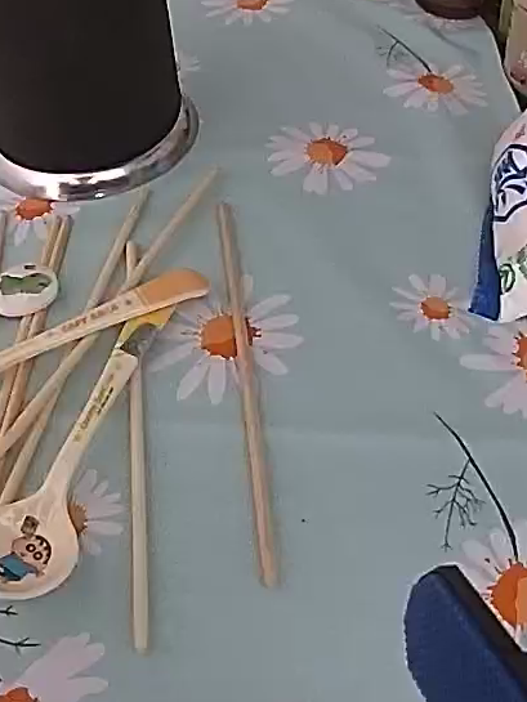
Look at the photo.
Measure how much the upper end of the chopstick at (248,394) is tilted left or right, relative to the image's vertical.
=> Left by 7°
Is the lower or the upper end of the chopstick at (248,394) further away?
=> Upper
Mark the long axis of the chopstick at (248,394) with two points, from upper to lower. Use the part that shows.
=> (221,202) and (269,586)
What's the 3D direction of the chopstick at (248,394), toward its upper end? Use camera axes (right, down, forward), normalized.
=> (-0.12, -0.77, 0.62)
